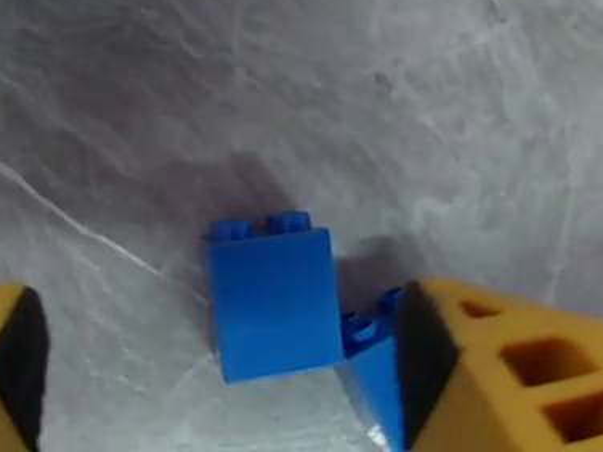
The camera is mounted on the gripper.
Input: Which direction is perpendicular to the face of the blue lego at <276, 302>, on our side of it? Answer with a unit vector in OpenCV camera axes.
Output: [0.21, 0.05, -0.98]
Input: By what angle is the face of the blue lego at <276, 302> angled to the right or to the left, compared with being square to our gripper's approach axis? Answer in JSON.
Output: {"direction": "right", "degrees": 7}
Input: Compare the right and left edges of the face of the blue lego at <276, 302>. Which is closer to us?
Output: left
